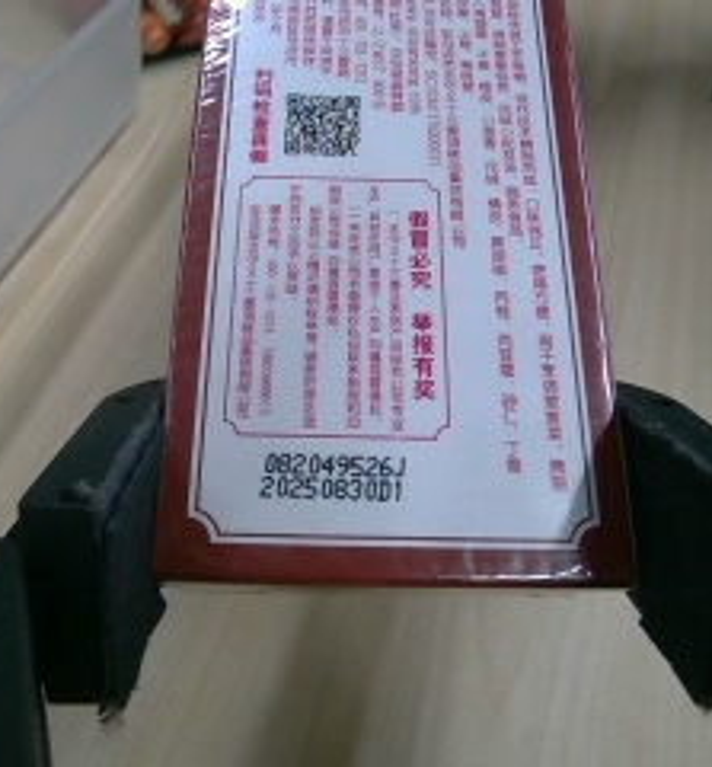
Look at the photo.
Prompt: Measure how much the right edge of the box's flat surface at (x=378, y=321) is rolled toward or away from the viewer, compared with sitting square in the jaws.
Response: 1° toward

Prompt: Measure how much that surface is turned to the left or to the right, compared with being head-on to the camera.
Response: 4° right

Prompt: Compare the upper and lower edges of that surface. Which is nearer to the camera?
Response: lower

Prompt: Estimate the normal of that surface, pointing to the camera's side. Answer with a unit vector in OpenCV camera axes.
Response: (0.03, -0.34, -0.94)

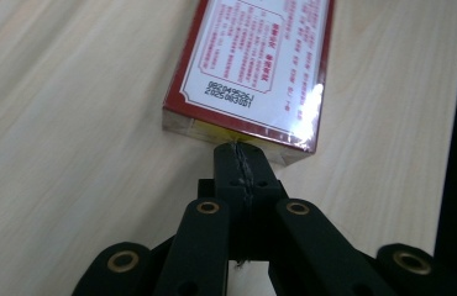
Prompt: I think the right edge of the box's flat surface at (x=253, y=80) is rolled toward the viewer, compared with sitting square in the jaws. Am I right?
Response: no

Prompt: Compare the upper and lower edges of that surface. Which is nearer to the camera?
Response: lower

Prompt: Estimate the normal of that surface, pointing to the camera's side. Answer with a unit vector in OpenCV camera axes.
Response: (0.24, -0.24, -0.94)

